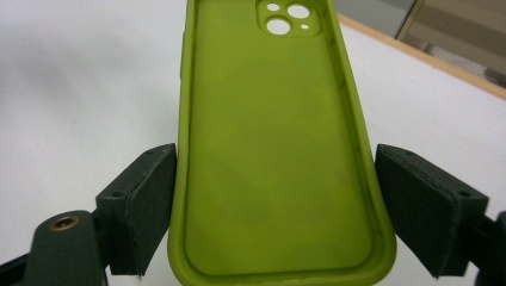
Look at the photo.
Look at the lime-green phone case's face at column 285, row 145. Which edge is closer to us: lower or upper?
Lower
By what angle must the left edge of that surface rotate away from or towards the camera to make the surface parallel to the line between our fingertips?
Turn it 2 degrees away from the camera
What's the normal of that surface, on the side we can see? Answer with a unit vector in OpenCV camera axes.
x=0.05, y=-0.42, z=-0.91
